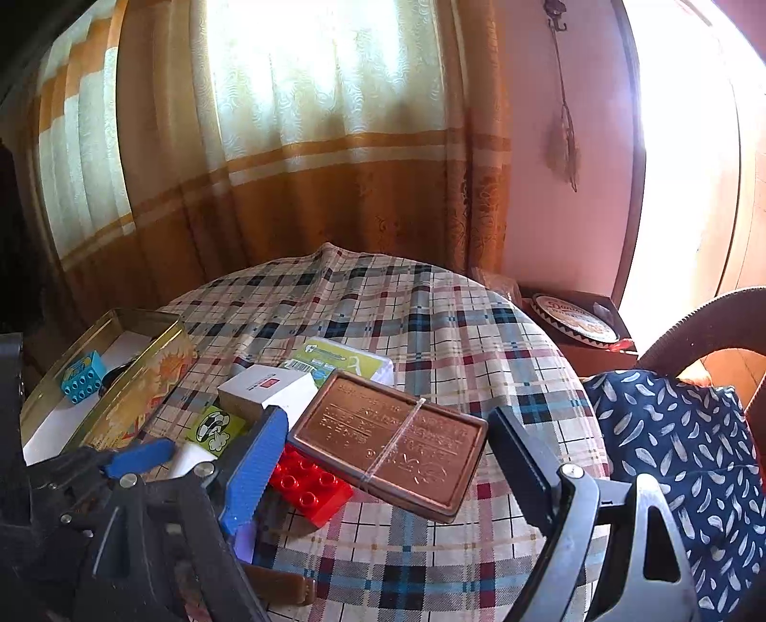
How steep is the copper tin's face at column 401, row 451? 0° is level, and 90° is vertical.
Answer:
8°
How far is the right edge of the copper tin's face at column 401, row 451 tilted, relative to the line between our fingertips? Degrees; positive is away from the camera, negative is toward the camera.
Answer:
-4
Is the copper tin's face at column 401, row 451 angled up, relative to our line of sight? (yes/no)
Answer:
yes
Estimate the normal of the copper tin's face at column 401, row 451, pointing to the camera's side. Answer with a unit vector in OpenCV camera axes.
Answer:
x=-0.07, y=-0.77, z=-0.63
